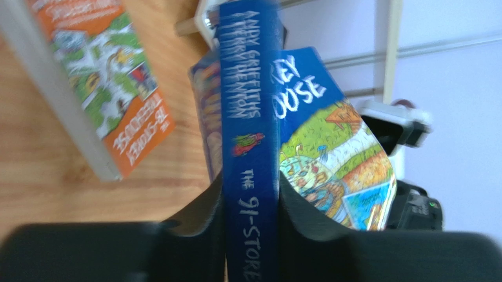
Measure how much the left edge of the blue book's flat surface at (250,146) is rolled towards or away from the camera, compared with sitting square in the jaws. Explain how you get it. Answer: Normal (right, down, forward): x=-0.14, y=0.00, z=-0.99
Line between the fingertips: x=1.00, y=0.01, z=-0.02
Result: 7° away from the camera.
